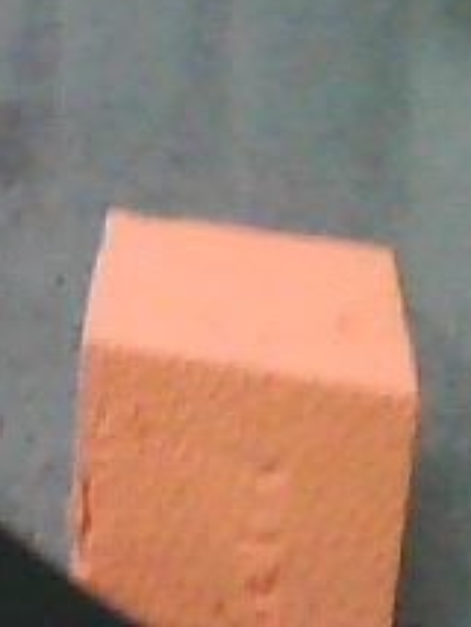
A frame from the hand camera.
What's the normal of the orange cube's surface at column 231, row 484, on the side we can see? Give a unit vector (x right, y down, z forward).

x=-0.03, y=0.44, z=-0.90

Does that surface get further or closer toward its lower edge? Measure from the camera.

further

